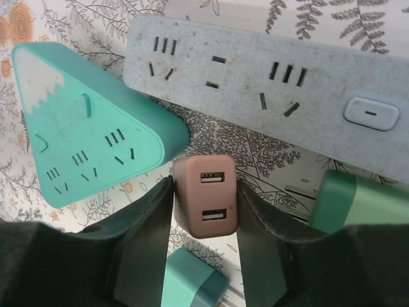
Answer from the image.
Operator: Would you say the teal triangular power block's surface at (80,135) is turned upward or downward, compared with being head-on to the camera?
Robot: down
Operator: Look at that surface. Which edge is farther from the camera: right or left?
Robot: left
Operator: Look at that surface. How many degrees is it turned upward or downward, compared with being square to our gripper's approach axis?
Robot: 27° up
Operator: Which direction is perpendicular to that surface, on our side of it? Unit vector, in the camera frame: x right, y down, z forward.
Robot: [-0.42, 0.35, -0.84]
